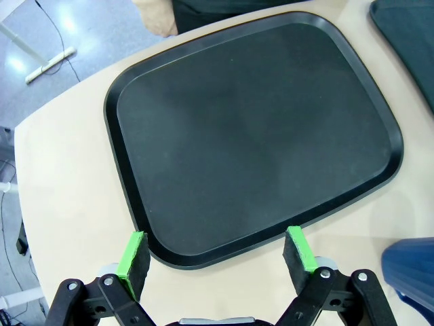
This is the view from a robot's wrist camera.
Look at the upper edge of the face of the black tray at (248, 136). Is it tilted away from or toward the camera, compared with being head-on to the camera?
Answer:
Away.
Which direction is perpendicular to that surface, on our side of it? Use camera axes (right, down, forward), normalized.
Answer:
[-0.08, -0.20, -0.98]
